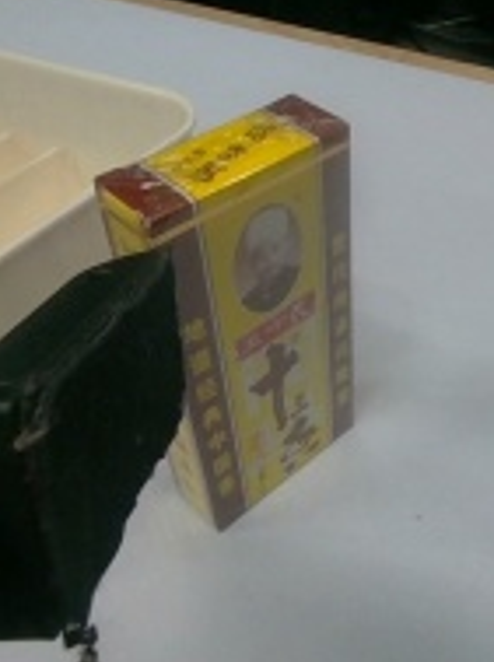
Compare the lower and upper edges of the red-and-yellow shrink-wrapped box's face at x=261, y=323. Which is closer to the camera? Upper.
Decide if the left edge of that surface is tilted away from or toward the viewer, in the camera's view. Toward.
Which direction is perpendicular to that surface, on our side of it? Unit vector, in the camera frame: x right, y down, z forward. (0.60, 0.52, -0.60)
